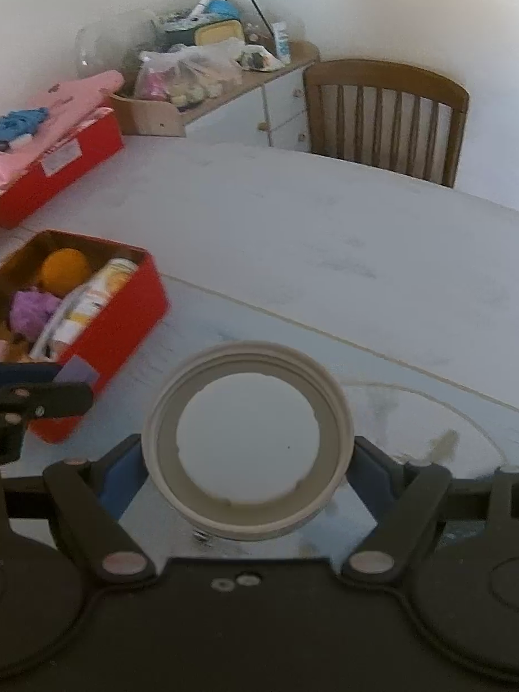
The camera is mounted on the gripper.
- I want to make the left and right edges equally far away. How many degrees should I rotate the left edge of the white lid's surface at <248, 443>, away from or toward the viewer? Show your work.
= Normal (right, down, forward): x=0.00, y=-0.44, z=-0.90
Result: Turn it 1 deg toward the viewer.
